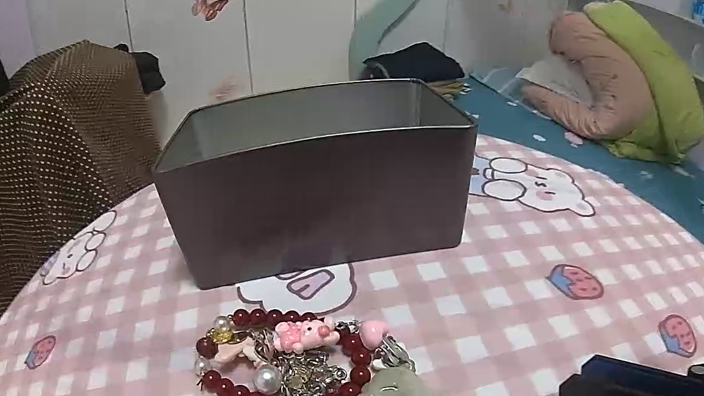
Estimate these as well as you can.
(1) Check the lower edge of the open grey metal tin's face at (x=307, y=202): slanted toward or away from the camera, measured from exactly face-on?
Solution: away from the camera
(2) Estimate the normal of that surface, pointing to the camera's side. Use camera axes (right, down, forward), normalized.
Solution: (0.16, 0.51, -0.85)
